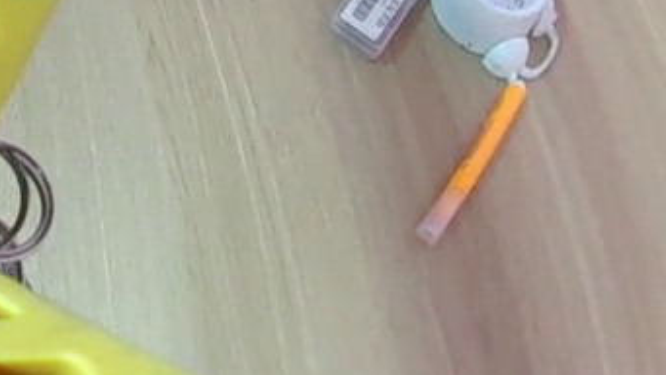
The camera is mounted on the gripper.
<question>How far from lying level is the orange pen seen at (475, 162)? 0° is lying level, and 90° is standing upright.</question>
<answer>3 deg</answer>
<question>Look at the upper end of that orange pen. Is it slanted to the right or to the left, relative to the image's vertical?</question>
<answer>to the right</answer>
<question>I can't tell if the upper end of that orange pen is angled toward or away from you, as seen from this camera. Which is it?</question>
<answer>away from me</answer>
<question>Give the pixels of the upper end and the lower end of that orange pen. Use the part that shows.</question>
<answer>(523, 82) and (423, 240)</answer>
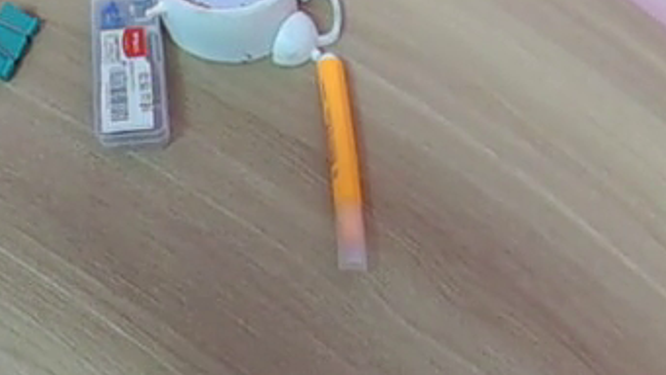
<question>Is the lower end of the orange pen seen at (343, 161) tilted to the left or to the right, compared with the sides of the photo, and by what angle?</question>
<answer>to the right by 7 deg</answer>
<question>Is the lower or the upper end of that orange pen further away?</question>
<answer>the upper end</answer>
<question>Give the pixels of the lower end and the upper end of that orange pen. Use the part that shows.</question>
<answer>(353, 270) and (328, 53)</answer>
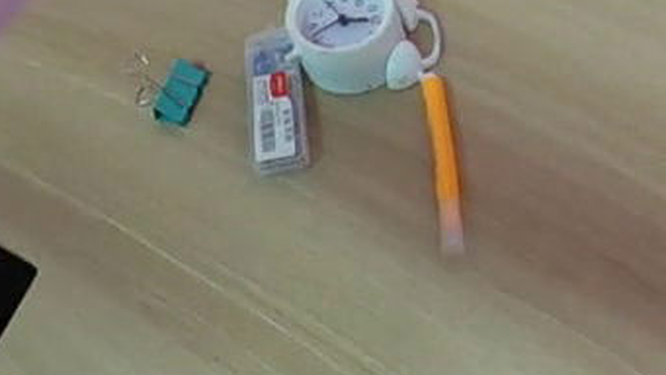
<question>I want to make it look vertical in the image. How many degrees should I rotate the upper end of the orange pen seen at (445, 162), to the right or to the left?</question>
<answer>turn it to the right by 7 deg</answer>
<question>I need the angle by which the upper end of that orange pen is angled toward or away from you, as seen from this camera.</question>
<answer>away from me by 34 deg</answer>
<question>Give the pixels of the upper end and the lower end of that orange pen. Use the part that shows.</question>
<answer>(431, 72) and (454, 253)</answer>
